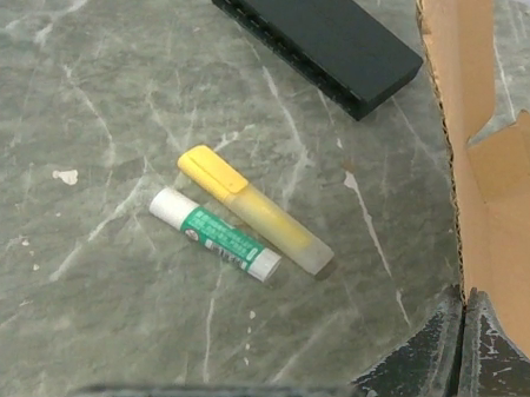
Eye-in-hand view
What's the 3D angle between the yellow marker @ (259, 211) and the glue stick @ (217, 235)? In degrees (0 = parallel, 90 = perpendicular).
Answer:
6°
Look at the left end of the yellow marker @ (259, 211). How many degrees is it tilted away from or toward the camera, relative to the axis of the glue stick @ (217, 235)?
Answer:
0°
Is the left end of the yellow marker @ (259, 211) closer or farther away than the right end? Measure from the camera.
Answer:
Farther away
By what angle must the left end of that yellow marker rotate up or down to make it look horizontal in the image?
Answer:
Turn it 40° down
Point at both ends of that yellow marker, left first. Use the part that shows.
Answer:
(186, 151) and (325, 265)
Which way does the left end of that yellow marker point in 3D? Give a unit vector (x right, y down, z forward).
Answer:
x=-0.73, y=-0.65, z=0.22
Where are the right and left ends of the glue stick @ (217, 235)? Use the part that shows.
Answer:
(273, 272) and (156, 196)
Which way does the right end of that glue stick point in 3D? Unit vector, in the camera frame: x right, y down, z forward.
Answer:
x=0.80, y=0.57, z=-0.21
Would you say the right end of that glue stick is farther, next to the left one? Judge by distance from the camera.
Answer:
No
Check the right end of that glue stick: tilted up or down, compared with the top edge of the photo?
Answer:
Down
